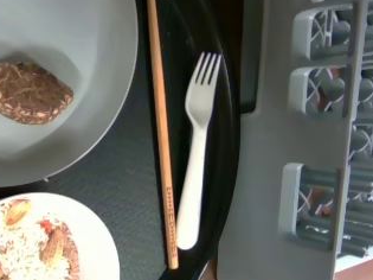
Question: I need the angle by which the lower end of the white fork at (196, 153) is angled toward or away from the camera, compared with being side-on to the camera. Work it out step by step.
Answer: Ends: lower (186, 249); upper (205, 52)
Axis, upper to lower (right, down, forward): [-0.08, 1.00, 0.00]
Result: away by 2°

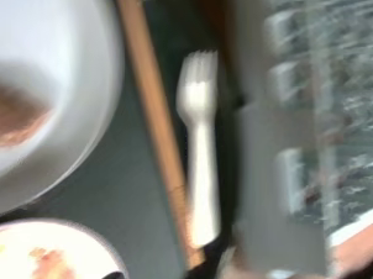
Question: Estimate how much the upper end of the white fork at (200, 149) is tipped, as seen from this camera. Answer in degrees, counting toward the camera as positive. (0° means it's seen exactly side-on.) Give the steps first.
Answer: Ends: upper (195, 52); lower (206, 246)
Axis, lower to upper (right, down, forward): [-0.06, -1.00, -0.05]
Result: 4

